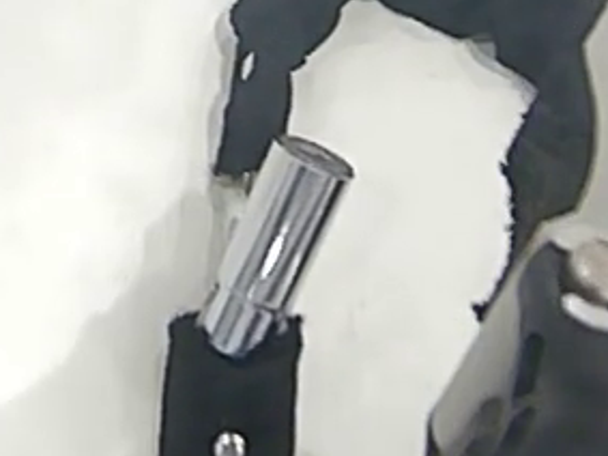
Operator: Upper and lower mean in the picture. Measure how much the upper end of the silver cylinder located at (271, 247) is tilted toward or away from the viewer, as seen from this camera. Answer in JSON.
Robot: {"direction": "toward", "degrees": 18}
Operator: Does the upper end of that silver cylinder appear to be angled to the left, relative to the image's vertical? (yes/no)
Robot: no
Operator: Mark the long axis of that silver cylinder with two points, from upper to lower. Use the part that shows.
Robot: (315, 143) and (225, 355)
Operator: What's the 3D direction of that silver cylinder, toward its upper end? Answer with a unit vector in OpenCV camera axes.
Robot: (0.40, -0.88, -0.27)
